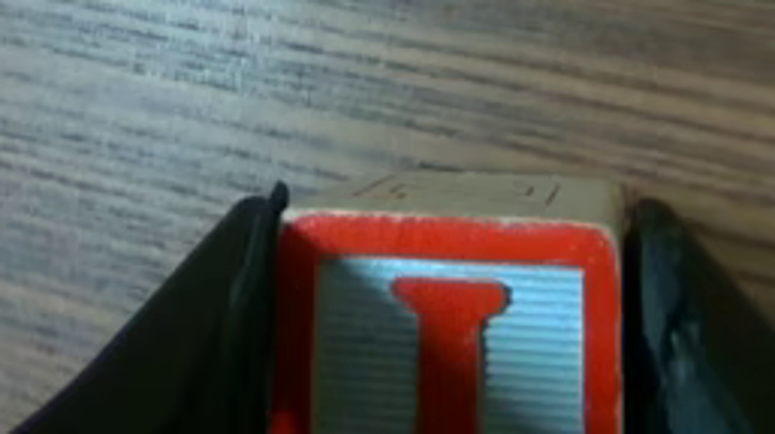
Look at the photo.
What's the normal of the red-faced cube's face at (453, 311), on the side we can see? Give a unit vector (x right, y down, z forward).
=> [-0.20, 0.26, -0.94]
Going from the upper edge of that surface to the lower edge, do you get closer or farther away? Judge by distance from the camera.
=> farther away
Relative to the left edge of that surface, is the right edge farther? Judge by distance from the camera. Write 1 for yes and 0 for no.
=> 0
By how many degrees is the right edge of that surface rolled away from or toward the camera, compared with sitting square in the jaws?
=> 8° toward
